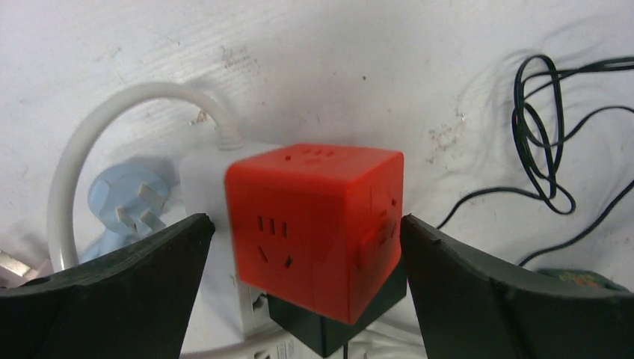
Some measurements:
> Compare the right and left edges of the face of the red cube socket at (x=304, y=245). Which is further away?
left
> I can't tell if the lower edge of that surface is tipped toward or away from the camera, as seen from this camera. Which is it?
away
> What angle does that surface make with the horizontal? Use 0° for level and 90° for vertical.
40°
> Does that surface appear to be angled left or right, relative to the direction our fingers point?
left
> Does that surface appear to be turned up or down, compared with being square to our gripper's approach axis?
up
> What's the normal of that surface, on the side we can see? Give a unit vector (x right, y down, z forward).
[-0.52, 0.26, -0.81]
